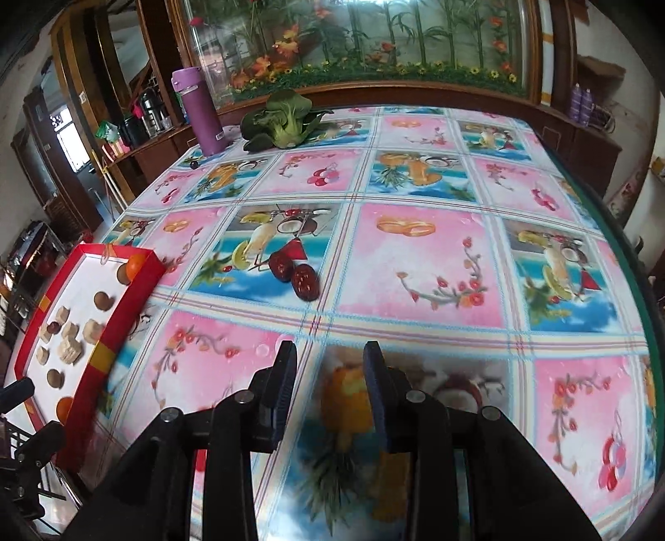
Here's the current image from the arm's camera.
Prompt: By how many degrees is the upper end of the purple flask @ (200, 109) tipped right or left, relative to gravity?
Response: 1° left.

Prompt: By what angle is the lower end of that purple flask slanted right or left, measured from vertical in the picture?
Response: 22° right.

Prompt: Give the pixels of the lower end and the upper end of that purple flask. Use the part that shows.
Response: (218, 153) and (183, 66)

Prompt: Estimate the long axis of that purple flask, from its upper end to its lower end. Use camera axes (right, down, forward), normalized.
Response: x=0.17, y=0.65, z=0.74

